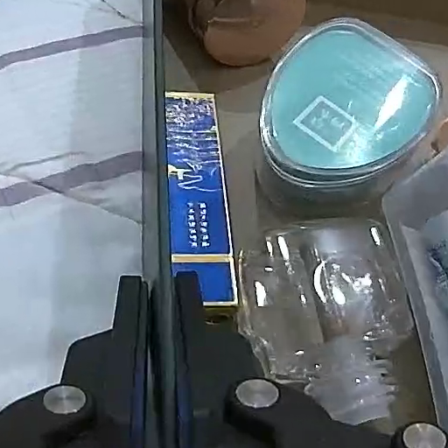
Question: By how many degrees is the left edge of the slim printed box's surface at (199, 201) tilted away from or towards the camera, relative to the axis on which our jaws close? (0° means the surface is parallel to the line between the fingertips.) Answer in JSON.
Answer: {"direction": "towards", "degrees": 4}

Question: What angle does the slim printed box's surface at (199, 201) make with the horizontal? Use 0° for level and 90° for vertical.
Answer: 2 degrees

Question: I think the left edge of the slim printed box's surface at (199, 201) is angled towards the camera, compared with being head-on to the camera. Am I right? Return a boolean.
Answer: true

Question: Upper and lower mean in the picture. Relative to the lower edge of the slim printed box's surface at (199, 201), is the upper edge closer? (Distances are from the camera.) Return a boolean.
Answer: false

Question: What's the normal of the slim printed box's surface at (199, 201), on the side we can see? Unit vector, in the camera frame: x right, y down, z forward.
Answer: x=0.19, y=-0.53, z=-0.83

